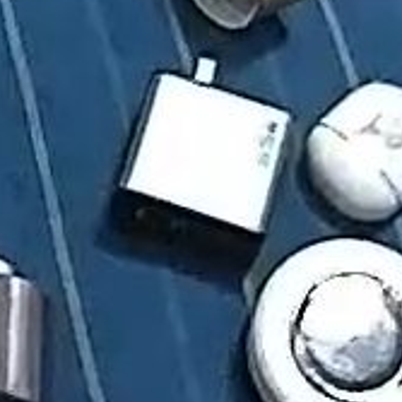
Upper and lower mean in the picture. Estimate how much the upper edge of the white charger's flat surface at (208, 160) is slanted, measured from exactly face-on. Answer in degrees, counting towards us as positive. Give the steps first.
Normal (right, down, forward): [0.19, -0.42, -0.89]
Result: -27
